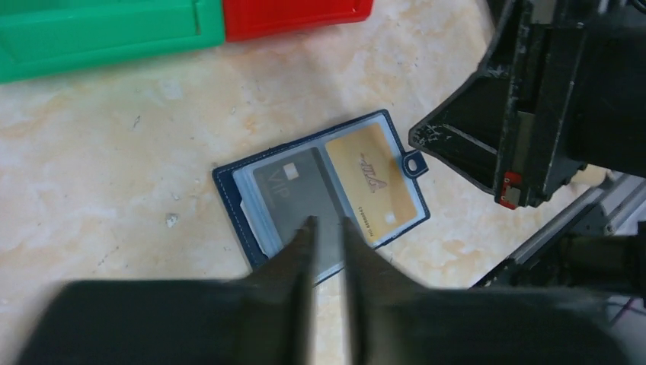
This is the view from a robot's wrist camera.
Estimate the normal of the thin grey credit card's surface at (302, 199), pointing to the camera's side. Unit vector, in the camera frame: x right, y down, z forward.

x=0.43, y=-0.14, z=-0.89

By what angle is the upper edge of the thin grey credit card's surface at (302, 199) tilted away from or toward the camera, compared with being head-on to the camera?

6° away.

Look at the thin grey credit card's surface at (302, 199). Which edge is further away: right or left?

Right.

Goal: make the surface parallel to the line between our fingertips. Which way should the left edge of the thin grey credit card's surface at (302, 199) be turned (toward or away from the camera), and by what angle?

Turn it 26° away from the camera.

